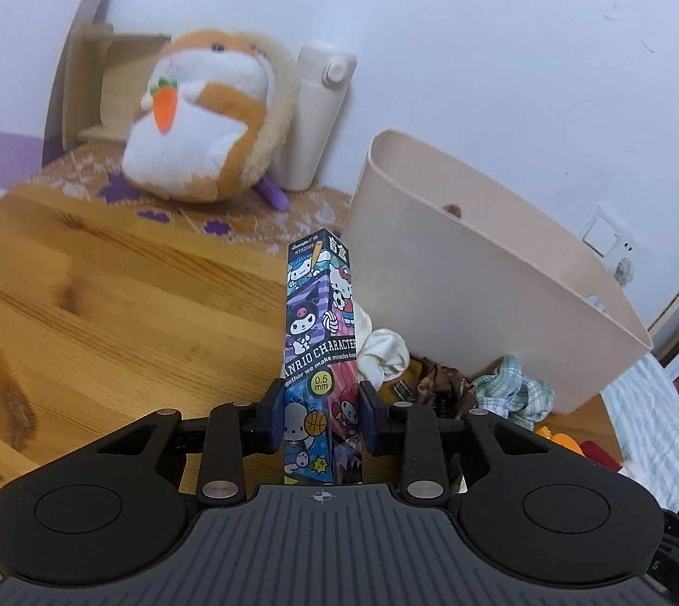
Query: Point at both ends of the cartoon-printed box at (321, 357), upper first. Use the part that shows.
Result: (319, 229) and (323, 484)
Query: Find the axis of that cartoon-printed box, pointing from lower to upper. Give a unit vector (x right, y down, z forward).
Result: x=-0.04, y=-0.87, z=0.49
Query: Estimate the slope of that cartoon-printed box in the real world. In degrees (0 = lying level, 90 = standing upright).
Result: 17 deg
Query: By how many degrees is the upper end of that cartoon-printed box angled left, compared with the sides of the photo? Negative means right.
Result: 1
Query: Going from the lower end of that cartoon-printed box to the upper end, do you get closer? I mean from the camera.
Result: No
